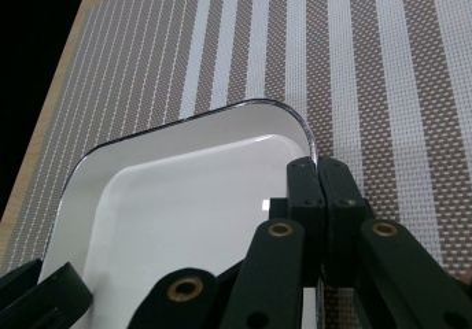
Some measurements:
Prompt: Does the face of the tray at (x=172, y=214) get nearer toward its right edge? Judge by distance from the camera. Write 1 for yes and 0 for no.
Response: 1

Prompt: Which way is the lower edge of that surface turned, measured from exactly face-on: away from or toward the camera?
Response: toward the camera

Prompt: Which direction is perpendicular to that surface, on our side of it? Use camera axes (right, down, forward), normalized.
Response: [-0.59, -0.31, -0.75]

